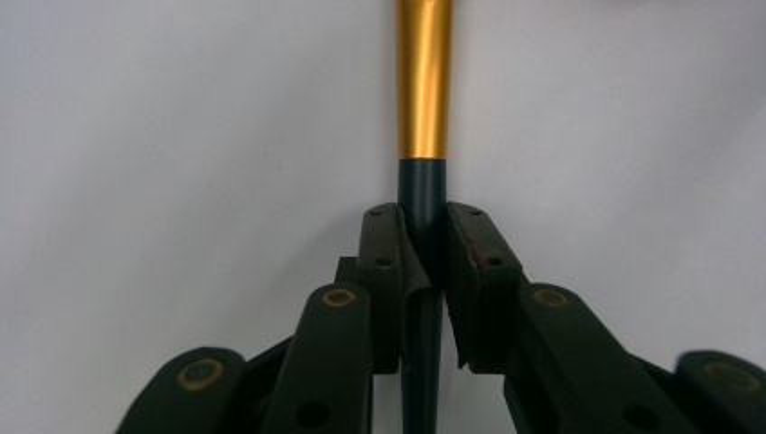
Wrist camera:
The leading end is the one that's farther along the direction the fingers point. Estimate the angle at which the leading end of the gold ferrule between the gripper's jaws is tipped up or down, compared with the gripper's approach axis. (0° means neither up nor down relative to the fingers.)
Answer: Up by 74 degrees.
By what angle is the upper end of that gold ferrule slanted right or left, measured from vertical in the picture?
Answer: Right by 1 degree.
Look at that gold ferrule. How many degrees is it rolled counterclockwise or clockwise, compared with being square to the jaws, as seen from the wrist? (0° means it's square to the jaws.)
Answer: Clockwise by 1 degree.
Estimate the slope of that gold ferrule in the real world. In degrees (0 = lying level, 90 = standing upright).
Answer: 0 degrees.
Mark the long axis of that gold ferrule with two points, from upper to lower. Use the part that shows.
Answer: 425,0 and 421,158
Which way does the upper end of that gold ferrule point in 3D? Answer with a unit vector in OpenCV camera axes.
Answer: [0.02, -1.00, -0.03]
